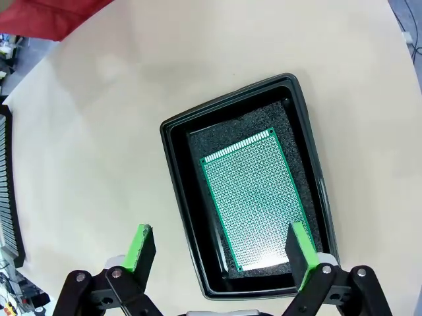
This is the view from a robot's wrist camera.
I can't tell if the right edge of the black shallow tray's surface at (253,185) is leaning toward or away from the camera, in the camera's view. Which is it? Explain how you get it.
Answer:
Normal (right, down, forward): (-0.43, -0.02, -0.90)
Result: toward the camera
